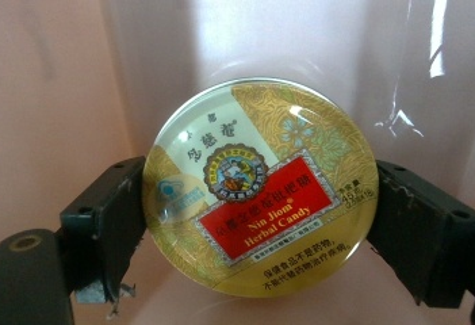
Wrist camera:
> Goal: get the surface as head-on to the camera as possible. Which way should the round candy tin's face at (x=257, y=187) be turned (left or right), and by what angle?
Turn it left by 4 degrees
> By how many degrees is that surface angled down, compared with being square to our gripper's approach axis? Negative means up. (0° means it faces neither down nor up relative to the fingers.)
-3
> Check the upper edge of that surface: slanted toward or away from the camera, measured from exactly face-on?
Toward
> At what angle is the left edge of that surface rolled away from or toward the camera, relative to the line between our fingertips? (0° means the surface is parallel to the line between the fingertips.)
Away by 3 degrees
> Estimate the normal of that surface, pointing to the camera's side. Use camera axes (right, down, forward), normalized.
[0.00, 0.26, -0.96]
